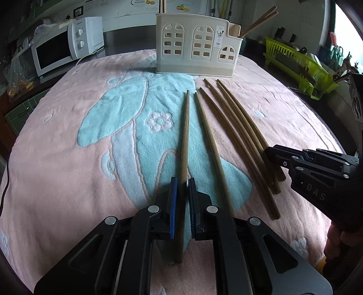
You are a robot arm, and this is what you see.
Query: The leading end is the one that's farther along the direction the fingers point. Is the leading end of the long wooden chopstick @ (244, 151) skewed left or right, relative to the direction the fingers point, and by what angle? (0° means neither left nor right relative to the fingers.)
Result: Left by 19 degrees.
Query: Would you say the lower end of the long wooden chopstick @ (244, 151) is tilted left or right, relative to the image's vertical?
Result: Right.
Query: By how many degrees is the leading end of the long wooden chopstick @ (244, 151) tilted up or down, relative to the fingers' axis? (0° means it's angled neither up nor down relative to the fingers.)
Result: Up by 38 degrees.
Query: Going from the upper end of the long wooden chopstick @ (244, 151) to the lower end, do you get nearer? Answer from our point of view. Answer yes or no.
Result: Yes.
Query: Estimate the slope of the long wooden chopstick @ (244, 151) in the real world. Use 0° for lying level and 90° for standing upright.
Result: 1 degree.
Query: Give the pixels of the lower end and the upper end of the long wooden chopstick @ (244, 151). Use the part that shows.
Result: (277, 219) and (200, 87)
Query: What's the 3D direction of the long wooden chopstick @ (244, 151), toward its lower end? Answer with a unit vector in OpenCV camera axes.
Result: x=0.26, y=0.78, z=-0.57
